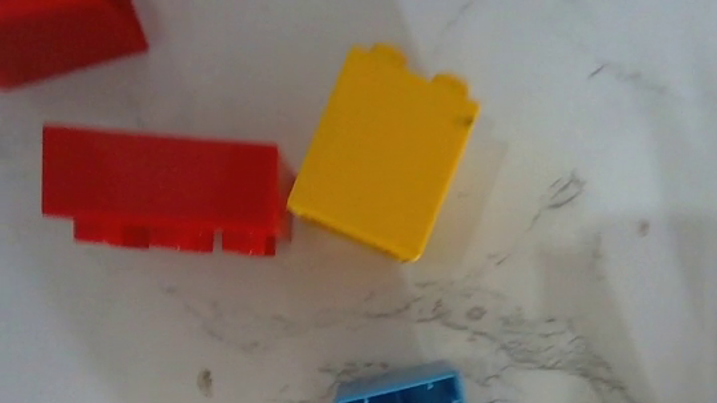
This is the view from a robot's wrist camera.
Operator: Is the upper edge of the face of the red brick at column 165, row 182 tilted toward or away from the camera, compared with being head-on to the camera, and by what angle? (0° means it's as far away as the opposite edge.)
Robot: 10° away
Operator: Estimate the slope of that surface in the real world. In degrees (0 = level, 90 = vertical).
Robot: 1°
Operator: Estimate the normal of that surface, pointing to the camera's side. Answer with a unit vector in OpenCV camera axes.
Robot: x=0.01, y=-0.16, z=-0.99
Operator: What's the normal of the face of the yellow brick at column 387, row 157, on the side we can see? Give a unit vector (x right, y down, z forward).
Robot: x=-0.02, y=-0.17, z=-0.99
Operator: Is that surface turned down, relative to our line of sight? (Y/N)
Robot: N
